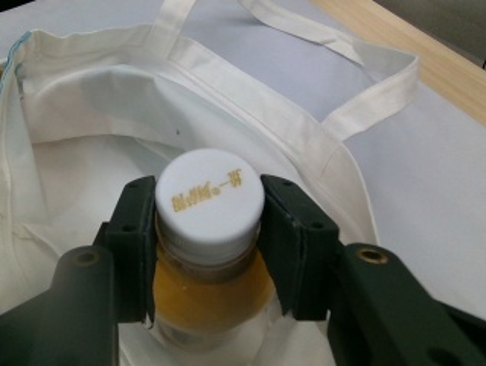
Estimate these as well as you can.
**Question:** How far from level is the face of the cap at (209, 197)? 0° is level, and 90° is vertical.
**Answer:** 8 degrees

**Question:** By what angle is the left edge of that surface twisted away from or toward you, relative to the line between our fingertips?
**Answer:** 2 degrees away

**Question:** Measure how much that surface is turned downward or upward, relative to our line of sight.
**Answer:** 35 degrees up

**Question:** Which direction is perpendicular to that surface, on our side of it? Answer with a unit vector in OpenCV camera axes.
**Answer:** x=0.13, y=-0.61, z=-0.78

